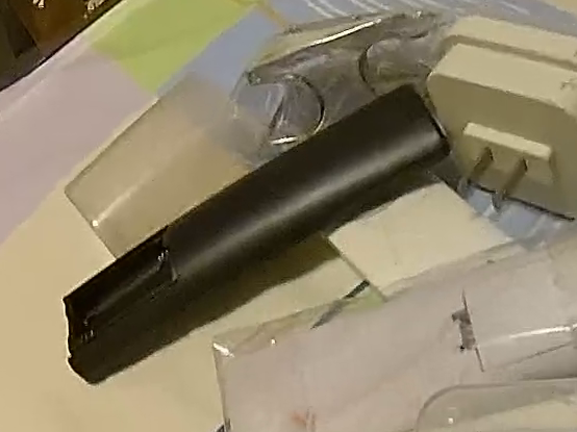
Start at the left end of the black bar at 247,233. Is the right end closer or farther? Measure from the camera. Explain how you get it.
Ends: right 438,118; left 67,361
Axis, left to right (right, down, forward): x=0.85, y=-0.51, z=-0.16
Result: closer
